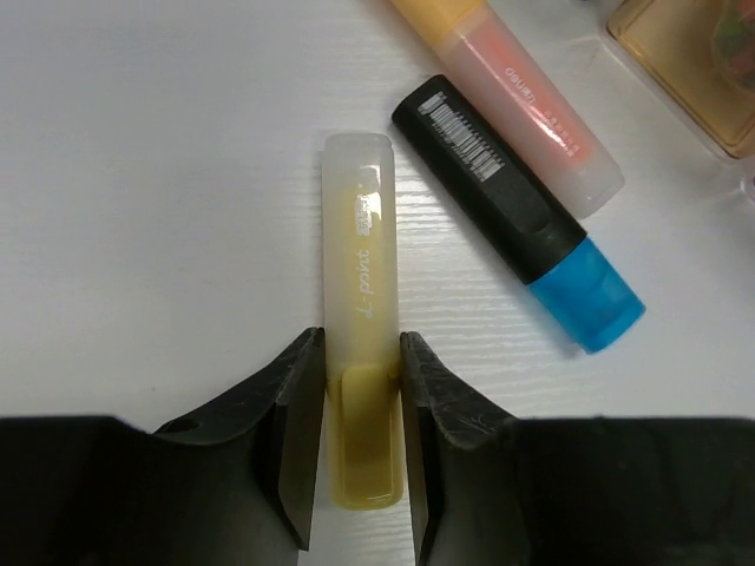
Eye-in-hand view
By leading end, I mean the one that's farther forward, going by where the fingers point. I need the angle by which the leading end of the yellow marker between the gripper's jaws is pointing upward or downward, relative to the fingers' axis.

Upward by 34°

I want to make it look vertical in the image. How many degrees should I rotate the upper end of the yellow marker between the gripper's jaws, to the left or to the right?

Turn it to the right by 2°

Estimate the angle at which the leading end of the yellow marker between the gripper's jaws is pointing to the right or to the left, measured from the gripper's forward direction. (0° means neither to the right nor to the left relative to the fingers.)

To the left by 2°

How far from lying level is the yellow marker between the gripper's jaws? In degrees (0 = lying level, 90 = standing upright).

2°

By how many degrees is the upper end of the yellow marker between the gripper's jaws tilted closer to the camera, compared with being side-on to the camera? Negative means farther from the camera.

-3

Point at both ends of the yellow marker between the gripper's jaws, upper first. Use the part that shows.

(353, 133) and (368, 509)

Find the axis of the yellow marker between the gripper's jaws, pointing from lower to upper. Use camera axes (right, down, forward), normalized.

(-0.04, -0.99, 0.11)

